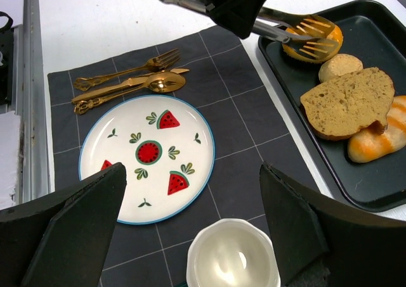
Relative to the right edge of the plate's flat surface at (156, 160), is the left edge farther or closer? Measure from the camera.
farther
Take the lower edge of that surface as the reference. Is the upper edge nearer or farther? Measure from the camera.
farther
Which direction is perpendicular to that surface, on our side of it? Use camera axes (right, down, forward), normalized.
(-0.09, -0.39, -0.91)
